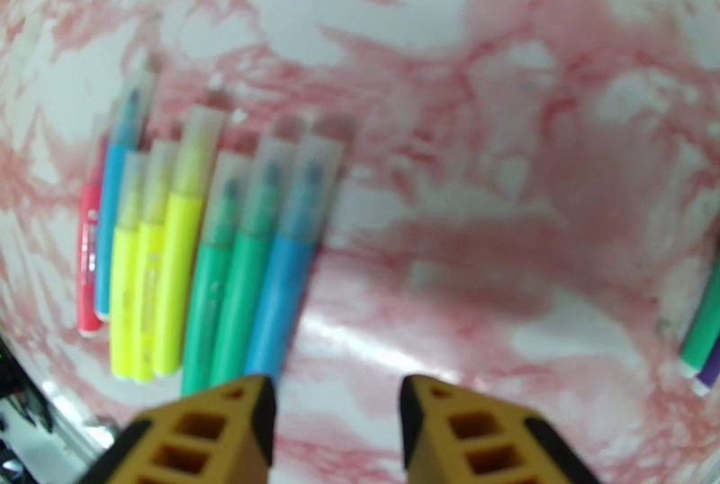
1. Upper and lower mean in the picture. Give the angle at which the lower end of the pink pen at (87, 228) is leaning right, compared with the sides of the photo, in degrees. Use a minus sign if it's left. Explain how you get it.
Ends: lower (86, 336); upper (103, 120)
Result: -4
